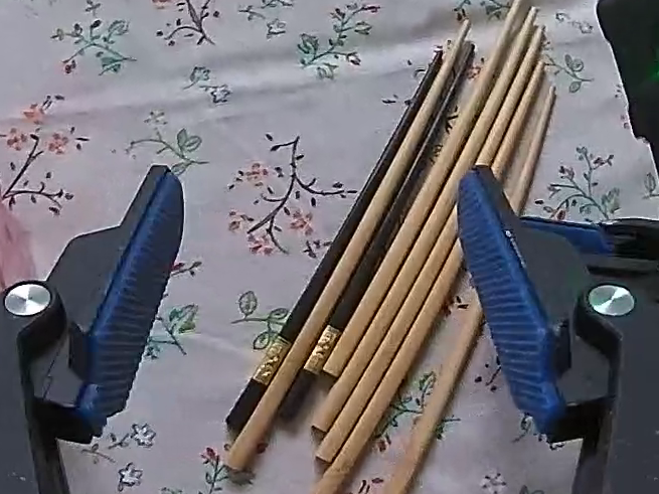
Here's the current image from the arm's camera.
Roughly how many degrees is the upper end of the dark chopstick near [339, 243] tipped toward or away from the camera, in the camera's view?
21 deg away from the camera
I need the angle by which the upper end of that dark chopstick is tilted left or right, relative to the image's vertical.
29 deg right
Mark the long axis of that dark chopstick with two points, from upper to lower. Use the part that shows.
[442, 50] and [228, 429]
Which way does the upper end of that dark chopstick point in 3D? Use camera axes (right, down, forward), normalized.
(0.46, -0.83, 0.30)
